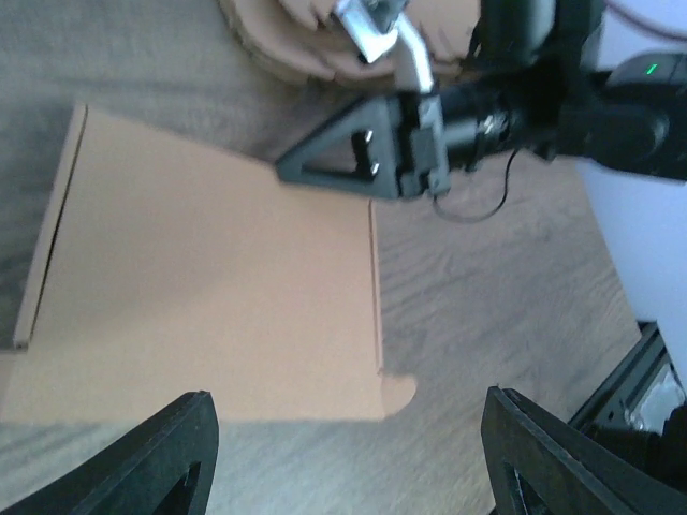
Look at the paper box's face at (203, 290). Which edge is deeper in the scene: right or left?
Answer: Right
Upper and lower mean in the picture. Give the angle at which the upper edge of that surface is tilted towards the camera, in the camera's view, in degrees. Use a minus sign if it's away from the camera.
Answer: -12
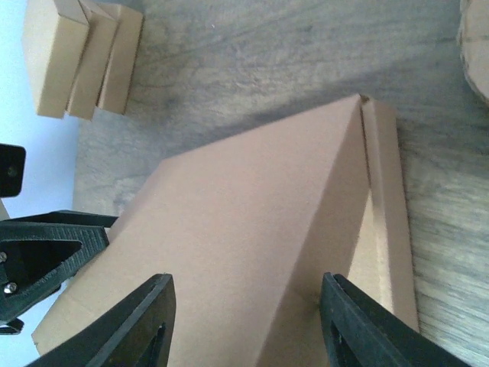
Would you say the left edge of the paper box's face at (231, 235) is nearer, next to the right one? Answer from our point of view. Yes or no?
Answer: No
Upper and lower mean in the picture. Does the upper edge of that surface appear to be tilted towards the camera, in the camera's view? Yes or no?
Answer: No
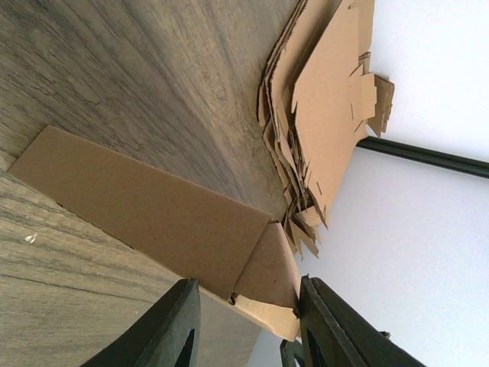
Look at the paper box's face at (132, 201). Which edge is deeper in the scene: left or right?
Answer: Left
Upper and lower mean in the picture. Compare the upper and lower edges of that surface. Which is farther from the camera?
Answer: Upper
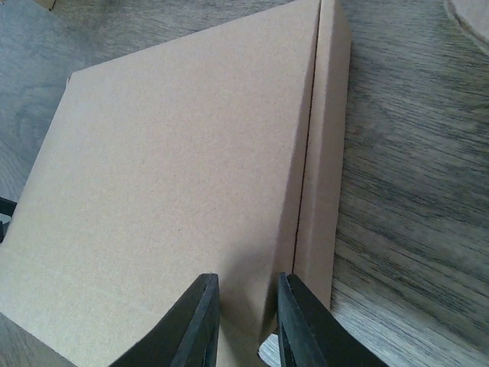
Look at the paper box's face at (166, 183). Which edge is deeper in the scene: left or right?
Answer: Left
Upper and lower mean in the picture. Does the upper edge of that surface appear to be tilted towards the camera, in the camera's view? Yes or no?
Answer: No
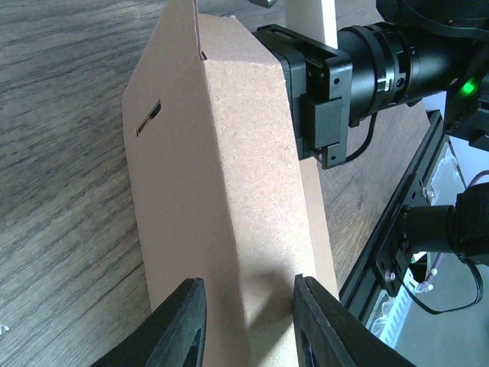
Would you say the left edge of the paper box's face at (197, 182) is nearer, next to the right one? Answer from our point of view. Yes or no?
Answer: No
